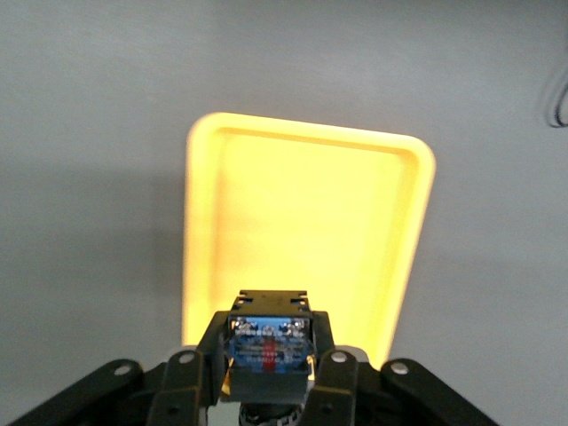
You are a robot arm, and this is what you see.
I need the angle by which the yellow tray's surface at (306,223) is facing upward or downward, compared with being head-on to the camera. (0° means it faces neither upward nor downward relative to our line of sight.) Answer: downward by 20 degrees
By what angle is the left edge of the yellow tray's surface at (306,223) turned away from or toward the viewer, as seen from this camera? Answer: toward the viewer by 4 degrees
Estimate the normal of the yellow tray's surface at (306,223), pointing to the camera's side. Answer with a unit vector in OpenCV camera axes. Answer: x=0.01, y=0.31, z=-0.95
